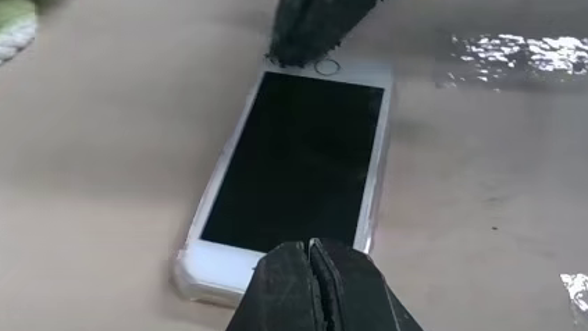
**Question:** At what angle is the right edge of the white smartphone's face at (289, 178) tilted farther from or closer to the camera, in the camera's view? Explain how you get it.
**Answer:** Normal (right, down, forward): x=0.03, y=-0.70, z=-0.71
Result: Farther by 2°

